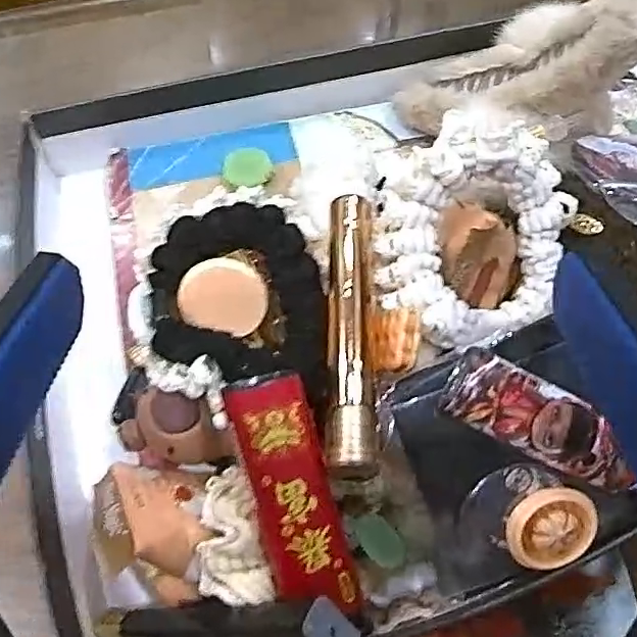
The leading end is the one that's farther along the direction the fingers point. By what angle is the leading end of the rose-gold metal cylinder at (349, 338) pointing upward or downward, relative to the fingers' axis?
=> Up by 25 deg.
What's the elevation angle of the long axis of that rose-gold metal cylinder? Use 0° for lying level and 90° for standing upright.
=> 4 deg.
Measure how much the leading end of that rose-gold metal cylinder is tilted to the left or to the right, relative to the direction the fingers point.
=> Right by 1 deg.
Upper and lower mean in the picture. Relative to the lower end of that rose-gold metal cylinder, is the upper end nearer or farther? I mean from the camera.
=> Farther.
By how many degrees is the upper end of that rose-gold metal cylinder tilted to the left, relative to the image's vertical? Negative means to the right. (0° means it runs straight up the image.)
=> 1
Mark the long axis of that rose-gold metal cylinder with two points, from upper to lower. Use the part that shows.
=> (347, 195) and (351, 479)
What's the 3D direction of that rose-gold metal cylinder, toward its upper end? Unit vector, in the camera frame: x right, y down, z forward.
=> x=0.01, y=-0.88, z=0.47
